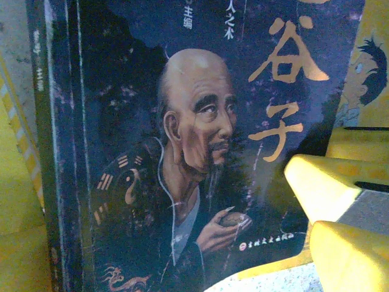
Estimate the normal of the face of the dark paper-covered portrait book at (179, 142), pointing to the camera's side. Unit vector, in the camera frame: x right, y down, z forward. (0.48, 0.19, -0.86)
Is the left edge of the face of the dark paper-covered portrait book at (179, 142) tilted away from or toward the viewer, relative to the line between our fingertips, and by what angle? Toward the viewer by 30 deg.
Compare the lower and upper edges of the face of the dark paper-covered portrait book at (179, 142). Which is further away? The lower edge.
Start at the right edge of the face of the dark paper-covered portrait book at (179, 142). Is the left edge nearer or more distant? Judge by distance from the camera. Nearer.
